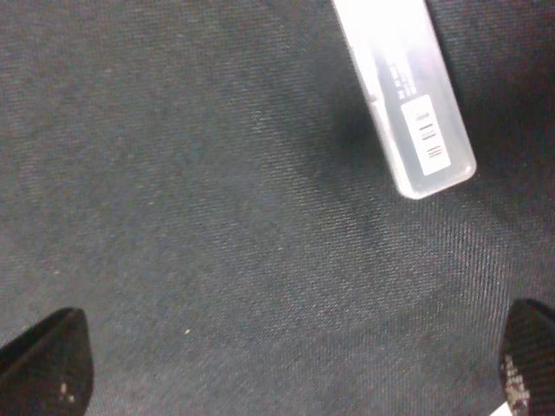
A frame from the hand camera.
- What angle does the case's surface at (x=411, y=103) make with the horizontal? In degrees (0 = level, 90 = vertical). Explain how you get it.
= Normal (right, down, forward): [0.06, 0.27, -0.96]
Up: [0.06, 0.23, -0.97]
Result: 2 degrees
